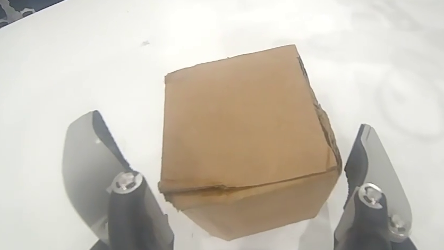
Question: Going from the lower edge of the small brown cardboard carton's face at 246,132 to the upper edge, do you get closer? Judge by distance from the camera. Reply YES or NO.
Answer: NO

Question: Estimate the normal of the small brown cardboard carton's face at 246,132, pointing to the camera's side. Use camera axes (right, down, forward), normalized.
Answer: [-0.18, -0.59, -0.78]

